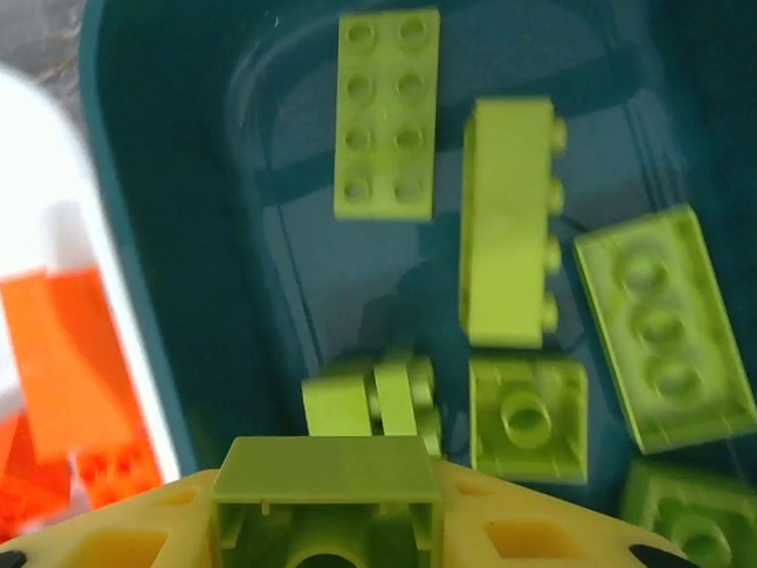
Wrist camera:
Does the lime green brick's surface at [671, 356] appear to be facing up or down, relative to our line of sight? Down.
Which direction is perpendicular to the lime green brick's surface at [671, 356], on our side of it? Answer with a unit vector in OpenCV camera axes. [-0.18, 0.09, -0.98]
